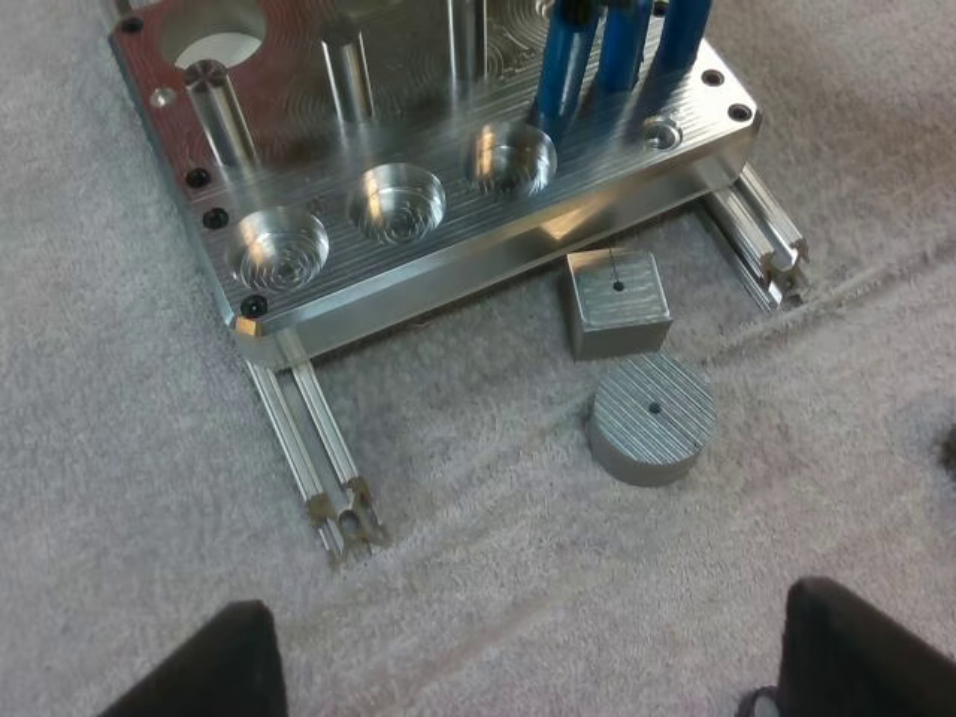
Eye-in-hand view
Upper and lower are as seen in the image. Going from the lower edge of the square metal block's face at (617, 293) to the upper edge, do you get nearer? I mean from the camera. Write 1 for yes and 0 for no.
0

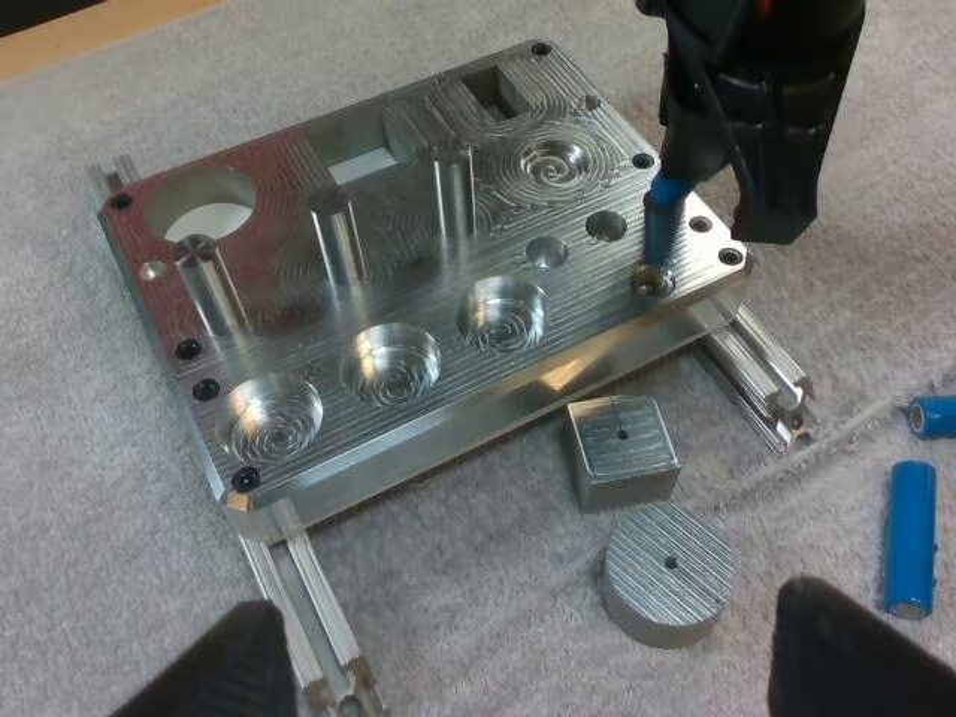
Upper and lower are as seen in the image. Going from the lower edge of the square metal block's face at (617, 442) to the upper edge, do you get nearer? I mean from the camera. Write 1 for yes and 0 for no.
0

